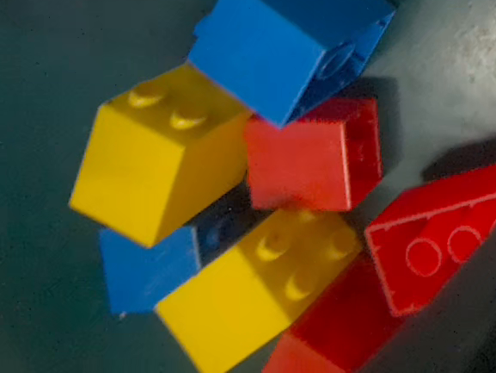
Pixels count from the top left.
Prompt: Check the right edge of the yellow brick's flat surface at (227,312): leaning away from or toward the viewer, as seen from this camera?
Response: toward

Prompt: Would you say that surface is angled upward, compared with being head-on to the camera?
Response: no

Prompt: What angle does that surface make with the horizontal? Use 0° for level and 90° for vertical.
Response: 2 degrees

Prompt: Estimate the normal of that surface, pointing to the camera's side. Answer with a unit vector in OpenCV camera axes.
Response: x=-0.65, y=0.44, z=-0.62

